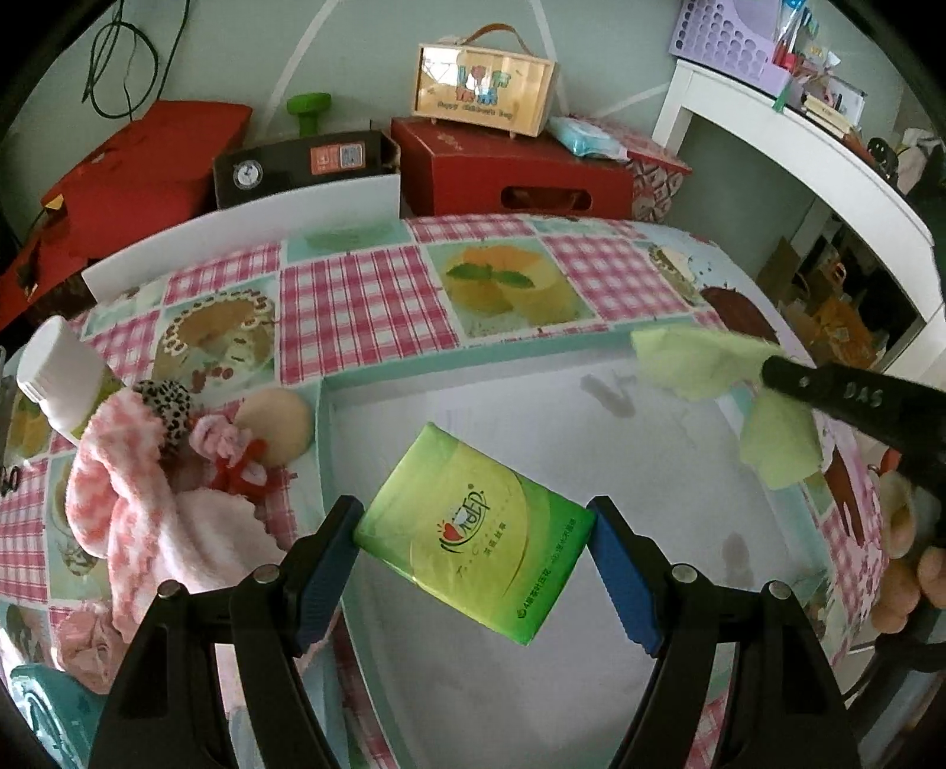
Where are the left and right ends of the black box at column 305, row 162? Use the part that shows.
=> column 214, row 186 and column 398, row 150
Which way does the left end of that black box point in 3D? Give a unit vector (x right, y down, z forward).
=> x=-0.88, y=0.28, z=-0.40
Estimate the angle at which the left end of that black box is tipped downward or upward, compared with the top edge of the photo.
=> 11° down
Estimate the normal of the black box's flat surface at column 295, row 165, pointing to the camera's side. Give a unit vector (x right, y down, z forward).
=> x=0.48, y=0.50, z=-0.72
